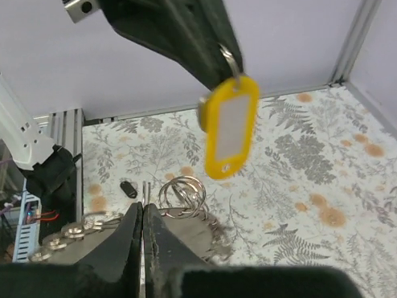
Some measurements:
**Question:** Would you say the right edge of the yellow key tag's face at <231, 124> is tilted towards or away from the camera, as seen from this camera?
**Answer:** Away from the camera.

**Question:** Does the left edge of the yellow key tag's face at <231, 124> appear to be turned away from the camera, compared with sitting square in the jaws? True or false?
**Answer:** False.

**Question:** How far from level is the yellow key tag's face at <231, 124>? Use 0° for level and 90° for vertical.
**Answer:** 76°.

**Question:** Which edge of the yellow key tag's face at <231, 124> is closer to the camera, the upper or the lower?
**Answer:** The upper edge.

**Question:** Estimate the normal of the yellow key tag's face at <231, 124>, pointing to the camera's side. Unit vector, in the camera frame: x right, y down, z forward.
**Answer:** [0.45, 0.46, -0.76]

